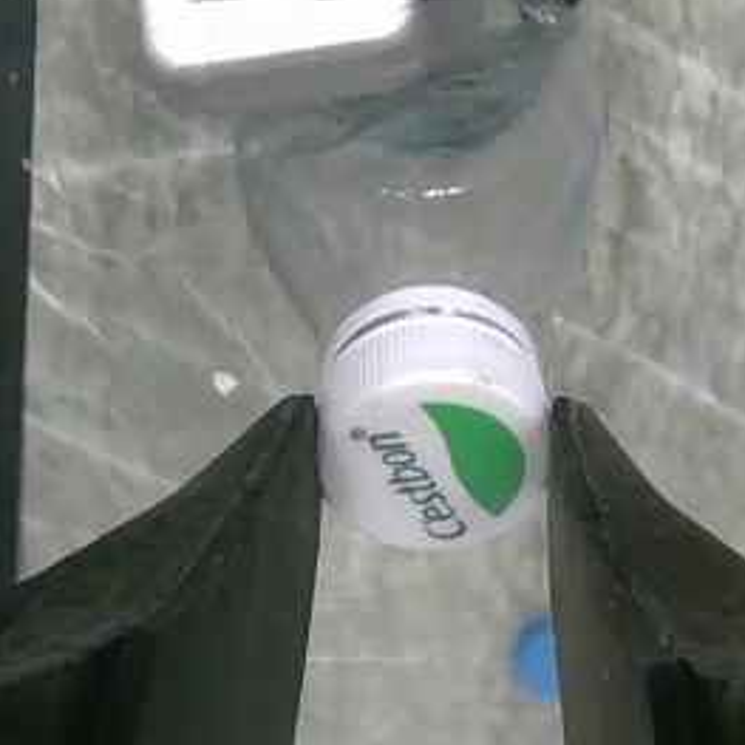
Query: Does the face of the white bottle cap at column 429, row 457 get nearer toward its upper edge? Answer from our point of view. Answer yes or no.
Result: yes
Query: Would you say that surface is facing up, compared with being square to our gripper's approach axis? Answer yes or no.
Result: yes
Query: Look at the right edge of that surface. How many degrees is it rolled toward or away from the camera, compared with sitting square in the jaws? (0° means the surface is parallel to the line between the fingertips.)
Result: 3 degrees away
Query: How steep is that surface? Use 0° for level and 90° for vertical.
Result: 18 degrees
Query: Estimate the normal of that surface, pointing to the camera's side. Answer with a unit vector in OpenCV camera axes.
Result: [-0.03, 0.60, -0.80]
